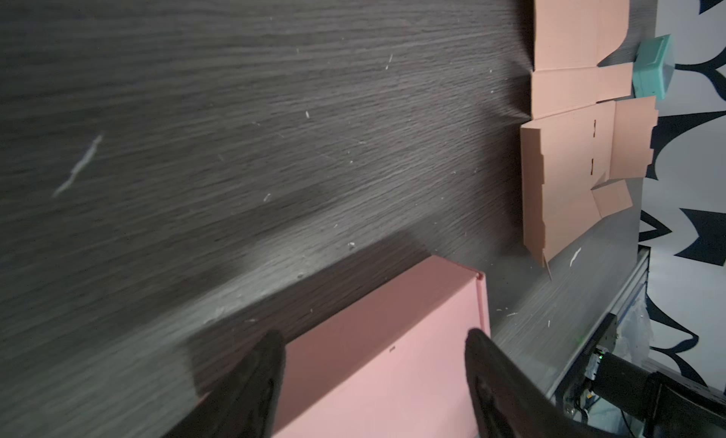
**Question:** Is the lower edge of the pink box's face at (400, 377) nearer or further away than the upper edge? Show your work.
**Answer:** Normal (right, down, forward): (0.51, 0.18, -0.84)
Result: Further away

